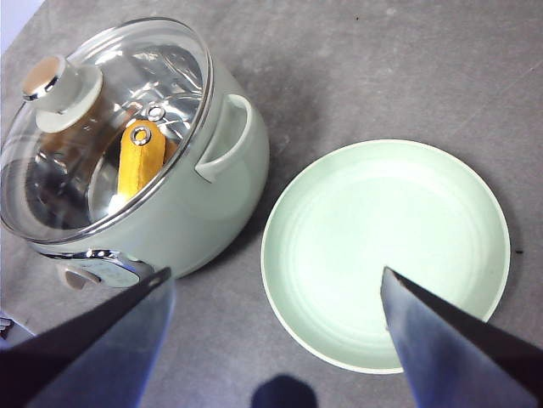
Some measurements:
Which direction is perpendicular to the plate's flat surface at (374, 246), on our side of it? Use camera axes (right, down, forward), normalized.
[-0.40, -0.41, -0.82]
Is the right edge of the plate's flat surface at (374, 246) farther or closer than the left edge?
closer
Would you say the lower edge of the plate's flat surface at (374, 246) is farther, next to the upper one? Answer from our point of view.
nope
